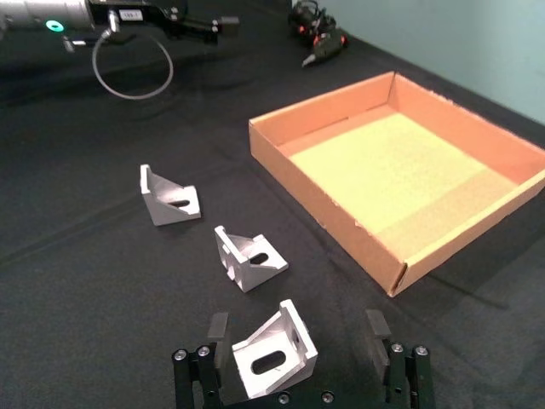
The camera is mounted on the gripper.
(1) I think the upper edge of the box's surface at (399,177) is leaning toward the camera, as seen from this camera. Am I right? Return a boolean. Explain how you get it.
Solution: Normal (right, down, forward): [0.02, -0.68, -0.73]
Result: False
